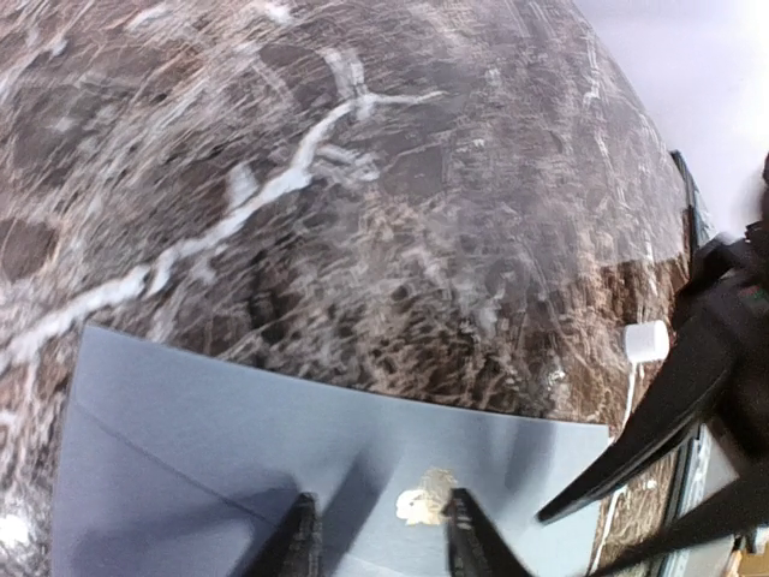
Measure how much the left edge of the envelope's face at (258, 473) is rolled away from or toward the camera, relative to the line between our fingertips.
Toward by 33°.
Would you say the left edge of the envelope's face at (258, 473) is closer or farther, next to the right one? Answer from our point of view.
Closer.
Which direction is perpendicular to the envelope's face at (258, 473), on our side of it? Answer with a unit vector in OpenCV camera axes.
[0.55, -0.22, -0.81]
